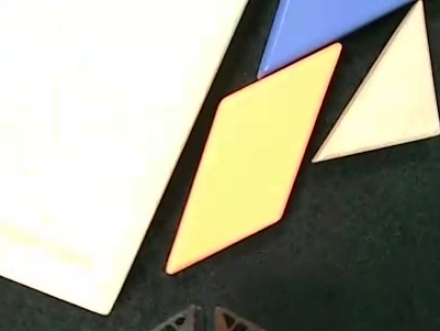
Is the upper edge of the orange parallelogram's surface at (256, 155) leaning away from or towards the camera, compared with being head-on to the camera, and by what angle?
2° away from the camera.
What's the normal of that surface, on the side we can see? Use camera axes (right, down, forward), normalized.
(0.00, -0.01, -1.00)
